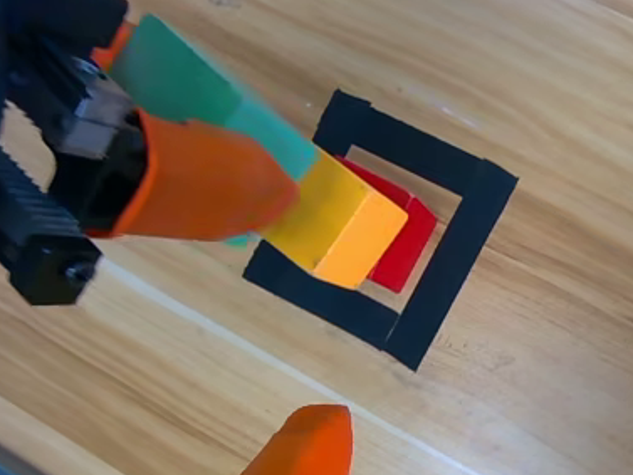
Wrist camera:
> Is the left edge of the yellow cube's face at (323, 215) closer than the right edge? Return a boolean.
False
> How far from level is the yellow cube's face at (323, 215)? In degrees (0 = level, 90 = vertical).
2°
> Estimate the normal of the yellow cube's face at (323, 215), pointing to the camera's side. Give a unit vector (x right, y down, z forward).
(-0.41, -0.19, -0.89)
